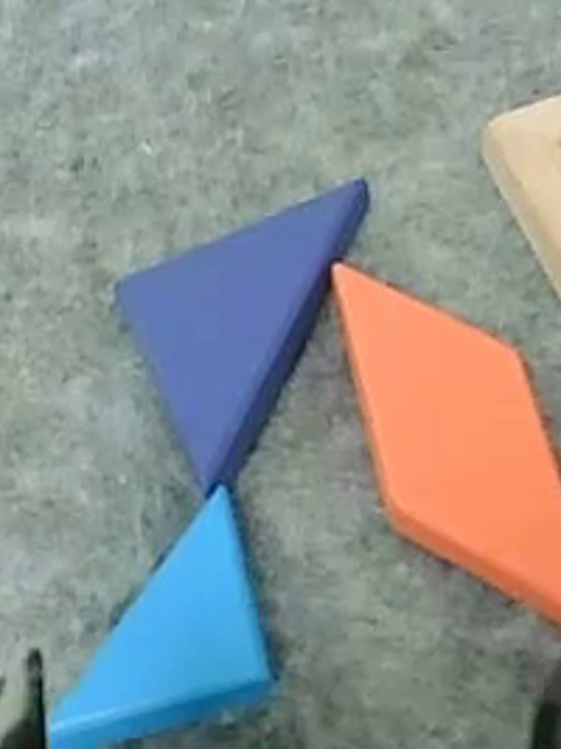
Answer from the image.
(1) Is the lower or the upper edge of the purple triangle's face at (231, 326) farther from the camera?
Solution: upper
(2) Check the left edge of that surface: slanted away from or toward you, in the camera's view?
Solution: away
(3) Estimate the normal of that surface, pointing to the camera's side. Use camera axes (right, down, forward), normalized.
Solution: x=-0.12, y=-0.55, z=-0.82
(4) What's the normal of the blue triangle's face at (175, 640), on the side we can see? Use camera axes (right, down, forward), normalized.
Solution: x=-0.20, y=-0.61, z=-0.77
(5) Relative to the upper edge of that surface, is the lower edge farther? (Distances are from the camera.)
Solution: no
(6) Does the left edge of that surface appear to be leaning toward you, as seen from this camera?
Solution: no
